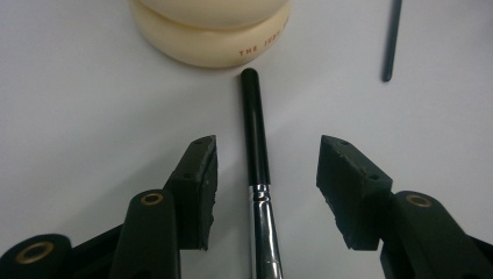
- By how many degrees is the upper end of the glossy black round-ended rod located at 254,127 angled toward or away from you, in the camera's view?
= Away from me by 21 degrees
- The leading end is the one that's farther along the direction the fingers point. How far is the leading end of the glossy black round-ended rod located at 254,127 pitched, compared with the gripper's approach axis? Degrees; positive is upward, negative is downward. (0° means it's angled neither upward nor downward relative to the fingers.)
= 55
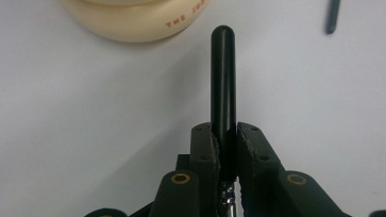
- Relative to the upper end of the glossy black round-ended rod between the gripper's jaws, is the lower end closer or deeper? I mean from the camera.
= Closer
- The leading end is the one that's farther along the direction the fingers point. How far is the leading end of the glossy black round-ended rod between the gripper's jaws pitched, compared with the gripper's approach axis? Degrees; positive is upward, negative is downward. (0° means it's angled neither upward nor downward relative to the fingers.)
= 68
